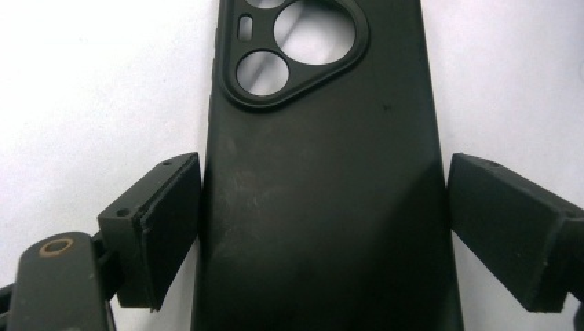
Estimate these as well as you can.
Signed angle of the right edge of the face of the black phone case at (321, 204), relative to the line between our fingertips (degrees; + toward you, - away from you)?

-1

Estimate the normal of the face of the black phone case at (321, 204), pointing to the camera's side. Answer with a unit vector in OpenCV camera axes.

(0.01, -0.24, -0.97)

